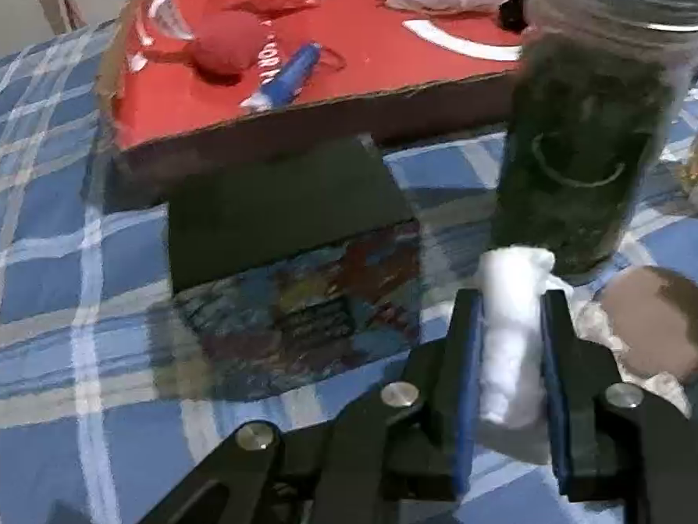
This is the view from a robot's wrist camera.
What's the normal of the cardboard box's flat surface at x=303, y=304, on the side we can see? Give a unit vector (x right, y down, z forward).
x=0.30, y=0.72, z=-0.62

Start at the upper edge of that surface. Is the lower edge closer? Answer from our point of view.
No

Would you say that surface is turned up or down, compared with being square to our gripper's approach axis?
Down

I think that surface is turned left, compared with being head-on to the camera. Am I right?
No

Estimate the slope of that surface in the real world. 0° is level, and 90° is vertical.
88 degrees

